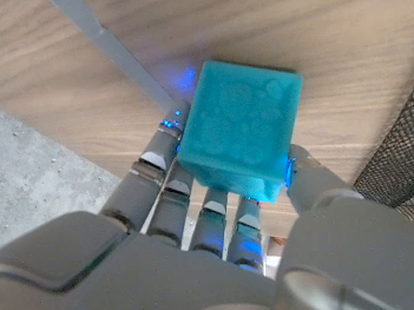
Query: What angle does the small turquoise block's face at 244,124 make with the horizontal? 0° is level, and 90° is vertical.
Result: 82°
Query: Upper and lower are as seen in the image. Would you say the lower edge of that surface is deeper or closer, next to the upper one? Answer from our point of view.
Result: closer
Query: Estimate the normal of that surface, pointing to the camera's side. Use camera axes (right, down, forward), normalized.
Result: [-0.14, -0.33, -0.93]
